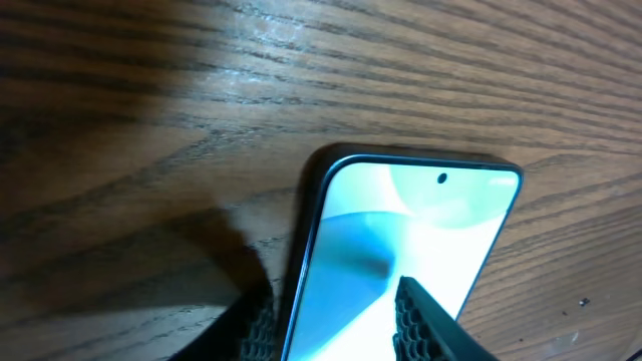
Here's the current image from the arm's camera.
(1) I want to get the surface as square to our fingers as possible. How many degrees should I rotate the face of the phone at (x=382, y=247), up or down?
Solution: 0°
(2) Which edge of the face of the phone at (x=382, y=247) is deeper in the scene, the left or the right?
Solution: right
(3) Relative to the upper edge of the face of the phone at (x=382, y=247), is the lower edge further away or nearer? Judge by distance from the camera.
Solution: further away
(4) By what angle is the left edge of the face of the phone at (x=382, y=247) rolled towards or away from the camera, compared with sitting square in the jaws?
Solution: towards by 21°
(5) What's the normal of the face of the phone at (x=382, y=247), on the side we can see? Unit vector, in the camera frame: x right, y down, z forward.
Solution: (0.35, 0.42, -0.84)
